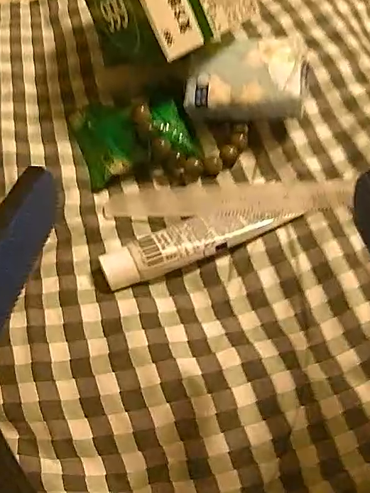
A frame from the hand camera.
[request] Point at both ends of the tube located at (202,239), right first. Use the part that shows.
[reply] (300,203) and (101,269)
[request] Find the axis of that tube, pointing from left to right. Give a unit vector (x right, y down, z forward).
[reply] x=0.92, y=-0.31, z=0.24
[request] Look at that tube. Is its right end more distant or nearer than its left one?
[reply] more distant
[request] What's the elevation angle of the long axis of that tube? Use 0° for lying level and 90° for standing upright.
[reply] 8°
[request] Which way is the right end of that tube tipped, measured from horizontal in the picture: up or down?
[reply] up
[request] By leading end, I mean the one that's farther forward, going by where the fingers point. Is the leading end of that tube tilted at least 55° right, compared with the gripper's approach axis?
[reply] yes
